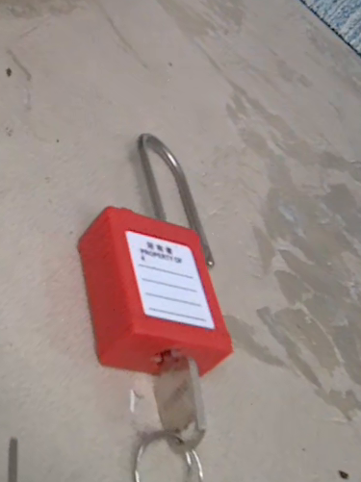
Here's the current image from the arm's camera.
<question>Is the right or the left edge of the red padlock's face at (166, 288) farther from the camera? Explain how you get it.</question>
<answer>Normal (right, down, forward): [0.59, -0.58, -0.56]
Result: right</answer>
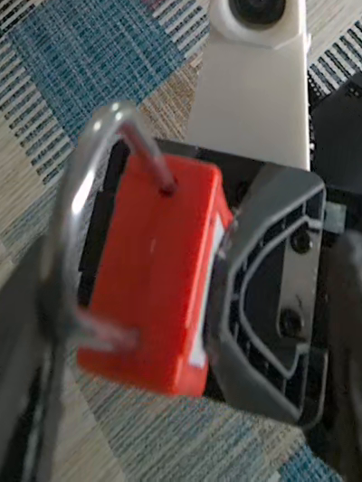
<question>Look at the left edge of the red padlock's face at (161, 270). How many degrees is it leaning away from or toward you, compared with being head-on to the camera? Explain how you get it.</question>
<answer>Normal (right, down, forward): [-0.08, -0.16, -0.98]
Result: away by 6 degrees</answer>
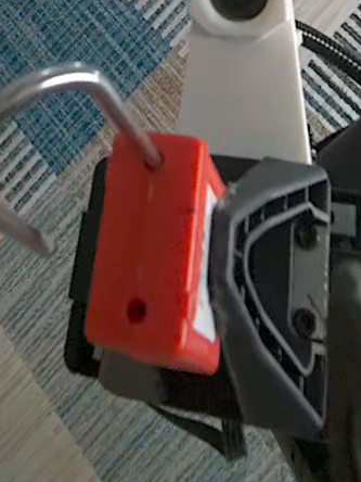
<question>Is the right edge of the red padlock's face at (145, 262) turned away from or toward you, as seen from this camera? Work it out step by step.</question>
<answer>Normal (right, down, forward): [-0.12, -0.09, -0.99]
Result: toward</answer>
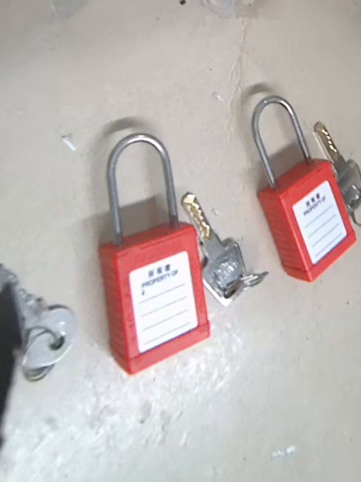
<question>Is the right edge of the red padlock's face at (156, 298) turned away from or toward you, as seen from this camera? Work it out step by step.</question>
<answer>Normal (right, down, forward): [0.45, 0.14, -0.88]
Result: away</answer>
